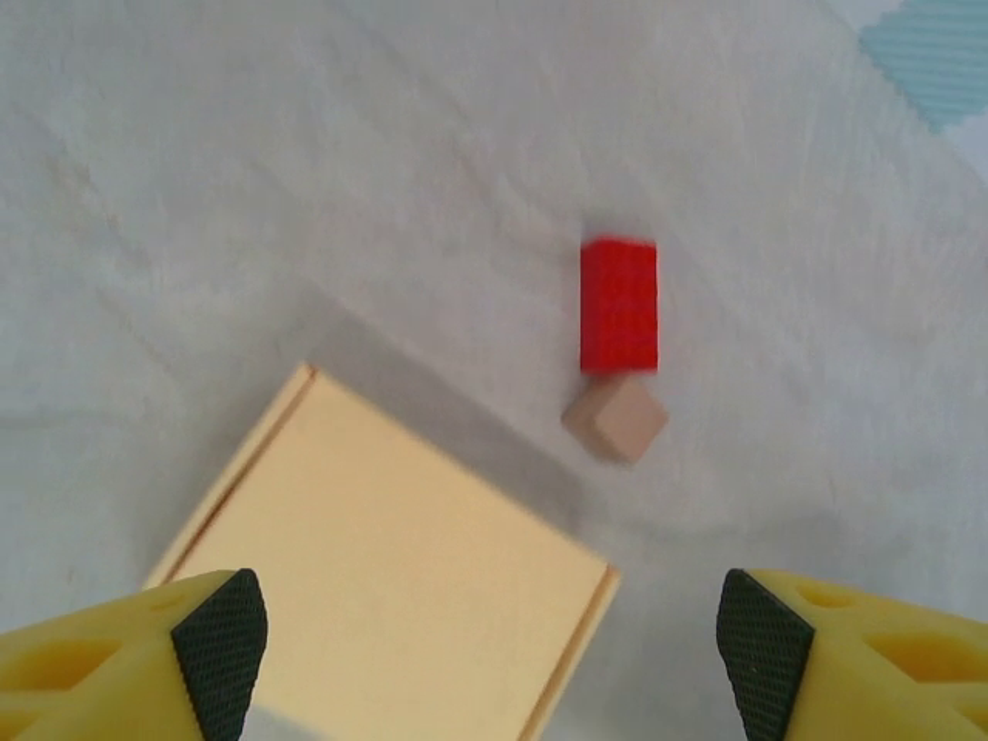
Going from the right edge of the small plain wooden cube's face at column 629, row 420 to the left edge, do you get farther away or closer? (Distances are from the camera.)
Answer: closer
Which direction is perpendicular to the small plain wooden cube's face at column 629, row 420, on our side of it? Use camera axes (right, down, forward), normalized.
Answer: x=0.35, y=-0.03, z=-0.93
